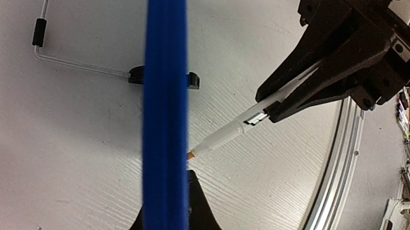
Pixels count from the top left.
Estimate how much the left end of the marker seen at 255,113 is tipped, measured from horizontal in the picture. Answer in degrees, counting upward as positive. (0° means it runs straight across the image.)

-36

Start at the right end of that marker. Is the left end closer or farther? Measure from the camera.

Closer.

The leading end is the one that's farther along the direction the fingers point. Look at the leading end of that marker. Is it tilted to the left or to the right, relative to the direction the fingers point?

Right.

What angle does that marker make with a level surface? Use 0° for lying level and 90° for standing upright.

25°.

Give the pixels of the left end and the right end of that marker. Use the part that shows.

188,157 and 318,64

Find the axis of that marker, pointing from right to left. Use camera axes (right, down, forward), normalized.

(-0.84, 0.54, -0.08)

